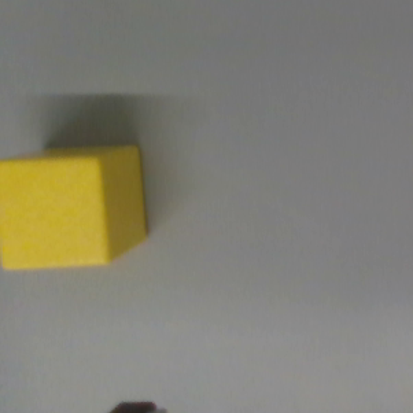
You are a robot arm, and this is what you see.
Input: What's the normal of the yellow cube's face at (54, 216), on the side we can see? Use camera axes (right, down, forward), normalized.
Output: (-0.21, 0.16, -0.96)
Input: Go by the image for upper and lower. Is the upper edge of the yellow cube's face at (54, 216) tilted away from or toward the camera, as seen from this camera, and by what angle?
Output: 10° toward
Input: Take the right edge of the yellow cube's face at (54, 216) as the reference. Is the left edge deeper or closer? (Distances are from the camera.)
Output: deeper
